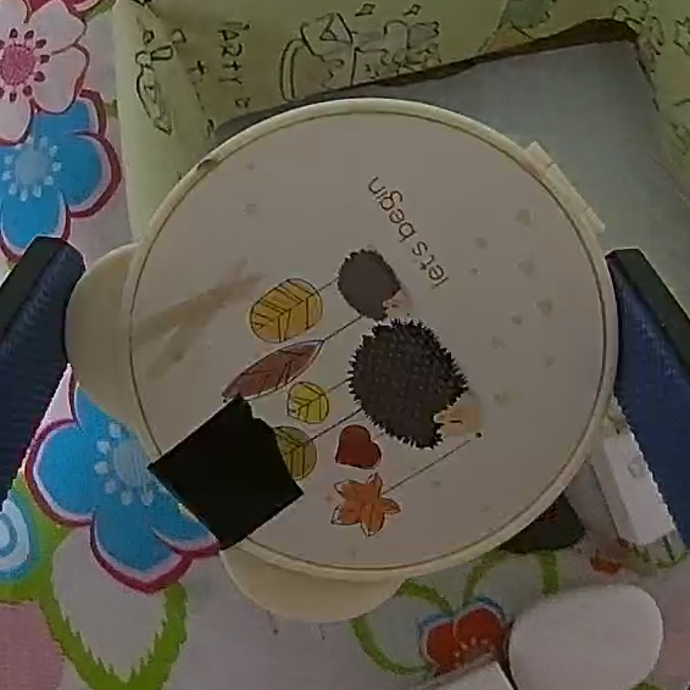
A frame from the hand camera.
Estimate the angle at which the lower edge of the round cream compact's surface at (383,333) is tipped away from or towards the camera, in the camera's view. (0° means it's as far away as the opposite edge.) 5 degrees away from the camera
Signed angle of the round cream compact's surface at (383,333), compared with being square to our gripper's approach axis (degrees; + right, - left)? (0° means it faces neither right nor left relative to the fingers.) -5
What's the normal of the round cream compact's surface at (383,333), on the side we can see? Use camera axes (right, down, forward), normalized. x=-0.04, y=0.10, z=-0.99
